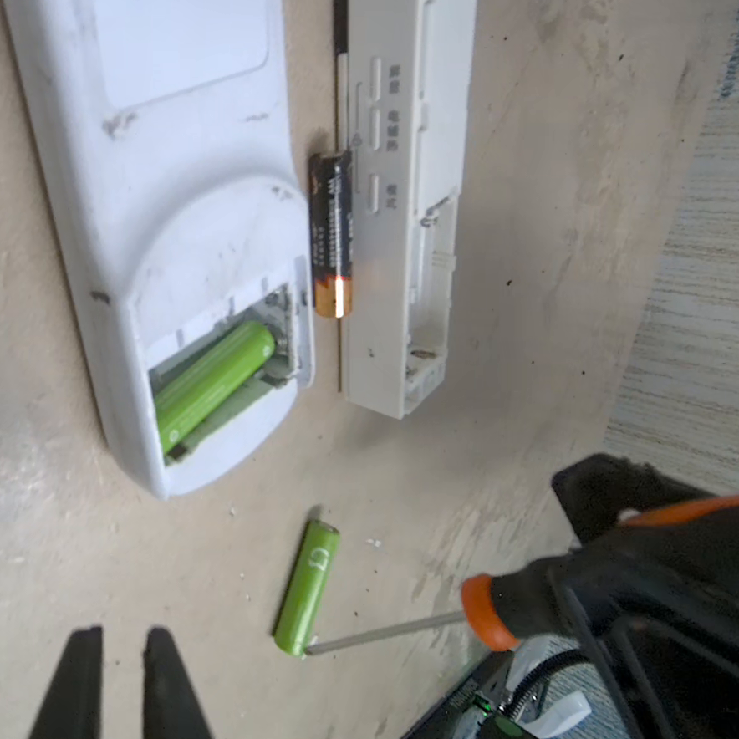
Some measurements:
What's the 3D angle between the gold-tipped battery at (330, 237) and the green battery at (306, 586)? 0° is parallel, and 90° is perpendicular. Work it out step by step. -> Ends: lower (333, 318); upper (327, 153)
Axis, upper to lower (right, down, forward): (0.00, 0.87, 0.50)
Other ends: upper (324, 522); lower (287, 652)
Other axis, lower to upper: (0.28, -0.96, 0.06)
Result: 37 degrees
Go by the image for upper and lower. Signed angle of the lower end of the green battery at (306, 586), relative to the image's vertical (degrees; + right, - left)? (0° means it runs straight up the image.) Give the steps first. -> Ends: lower (287, 652); upper (324, 522)
Result: -16
